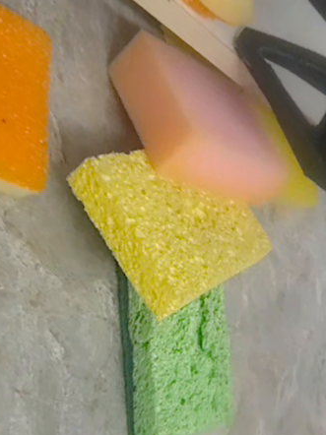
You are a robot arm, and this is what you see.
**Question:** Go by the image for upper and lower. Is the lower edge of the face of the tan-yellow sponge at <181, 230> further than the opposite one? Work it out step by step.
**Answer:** Normal (right, down, forward): x=0.67, y=-0.54, z=-0.51
Result: Nope.

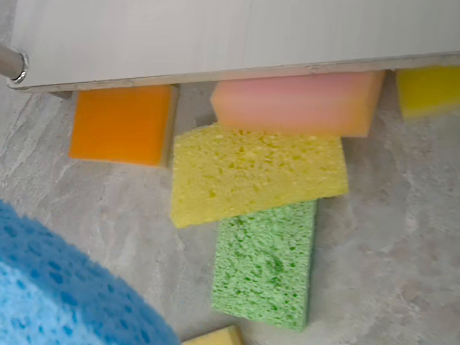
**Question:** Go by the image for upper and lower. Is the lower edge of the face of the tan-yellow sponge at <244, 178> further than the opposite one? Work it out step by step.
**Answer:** Normal (right, down, forward): x=-0.36, y=-0.55, z=-0.76
Result: Nope.

